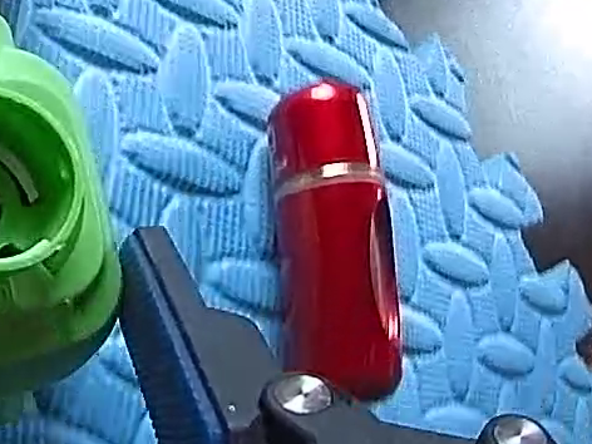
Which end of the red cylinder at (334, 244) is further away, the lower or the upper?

The upper end.

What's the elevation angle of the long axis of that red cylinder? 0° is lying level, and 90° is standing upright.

3 degrees.

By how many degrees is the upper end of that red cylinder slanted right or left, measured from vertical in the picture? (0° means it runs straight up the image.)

4 degrees left.

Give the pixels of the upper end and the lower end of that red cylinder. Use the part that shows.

(316, 82) and (340, 405)

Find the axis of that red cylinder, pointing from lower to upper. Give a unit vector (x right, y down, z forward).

(-0.09, -0.97, 0.22)

